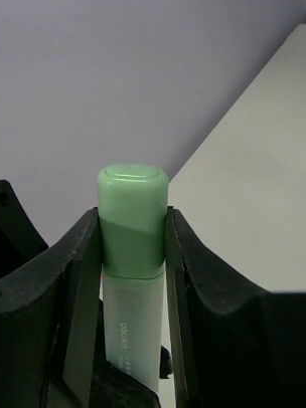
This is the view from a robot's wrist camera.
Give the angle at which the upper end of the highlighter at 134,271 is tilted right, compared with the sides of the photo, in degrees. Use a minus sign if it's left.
2
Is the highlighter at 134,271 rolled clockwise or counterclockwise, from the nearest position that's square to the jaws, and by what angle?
Clockwise by 4 degrees
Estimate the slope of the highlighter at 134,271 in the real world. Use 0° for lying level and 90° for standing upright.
47 degrees
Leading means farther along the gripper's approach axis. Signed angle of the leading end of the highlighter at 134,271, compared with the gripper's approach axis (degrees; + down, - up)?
-64
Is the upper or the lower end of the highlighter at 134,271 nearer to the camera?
Upper
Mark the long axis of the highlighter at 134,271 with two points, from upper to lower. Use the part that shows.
138,164 and 130,391
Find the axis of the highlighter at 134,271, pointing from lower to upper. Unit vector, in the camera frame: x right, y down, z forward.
[0.05, -0.87, -0.49]
